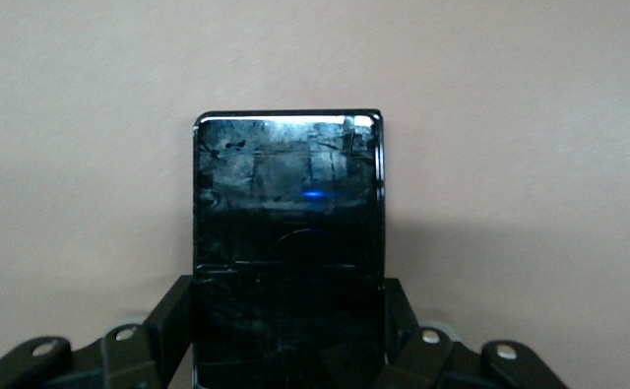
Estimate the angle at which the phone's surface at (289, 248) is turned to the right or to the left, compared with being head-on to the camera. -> left by 4°
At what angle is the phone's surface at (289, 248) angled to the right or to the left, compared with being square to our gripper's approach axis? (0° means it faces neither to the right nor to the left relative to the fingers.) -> left by 1°
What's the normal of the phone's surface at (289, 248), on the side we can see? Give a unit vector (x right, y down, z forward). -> x=-0.01, y=0.07, z=-1.00
